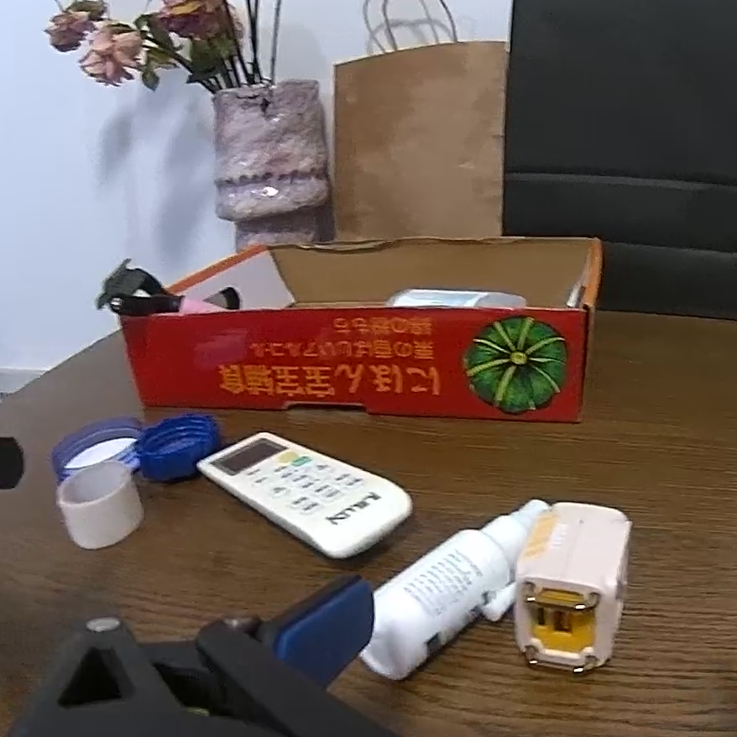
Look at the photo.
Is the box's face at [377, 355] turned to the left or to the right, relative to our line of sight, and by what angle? left by 21 degrees
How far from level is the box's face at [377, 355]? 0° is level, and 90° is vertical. 87 degrees
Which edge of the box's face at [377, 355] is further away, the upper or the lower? lower
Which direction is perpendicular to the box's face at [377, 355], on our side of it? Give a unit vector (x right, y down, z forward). (-0.33, 0.43, -0.84)
